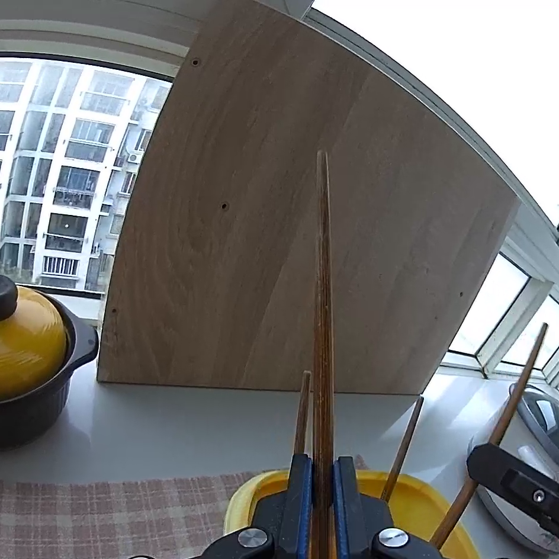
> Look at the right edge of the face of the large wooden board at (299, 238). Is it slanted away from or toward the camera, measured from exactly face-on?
away
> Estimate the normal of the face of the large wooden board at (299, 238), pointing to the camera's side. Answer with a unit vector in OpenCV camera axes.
(0.41, 0.36, -0.84)
